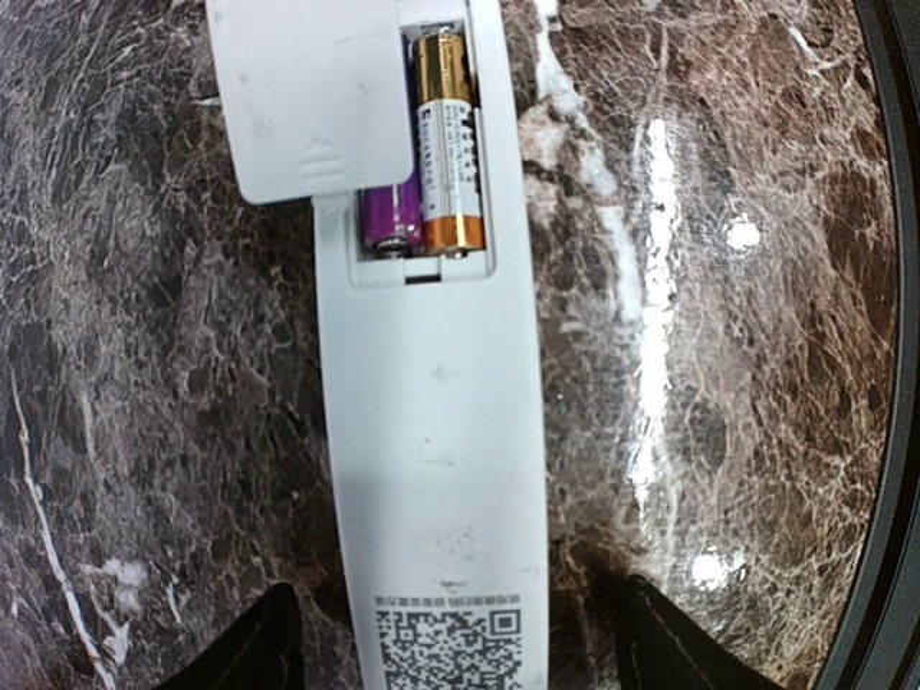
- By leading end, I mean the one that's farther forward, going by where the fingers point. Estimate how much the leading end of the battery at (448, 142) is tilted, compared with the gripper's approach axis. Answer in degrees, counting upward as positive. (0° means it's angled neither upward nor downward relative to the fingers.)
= 64
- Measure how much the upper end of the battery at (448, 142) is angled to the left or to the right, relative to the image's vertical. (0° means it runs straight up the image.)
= 3° left
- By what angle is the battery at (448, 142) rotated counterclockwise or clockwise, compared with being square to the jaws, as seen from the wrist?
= 2° CCW
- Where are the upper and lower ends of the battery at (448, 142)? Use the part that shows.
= (440, 28) and (454, 256)
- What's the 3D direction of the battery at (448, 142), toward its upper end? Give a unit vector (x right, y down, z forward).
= [-0.05, -1.00, 0.04]
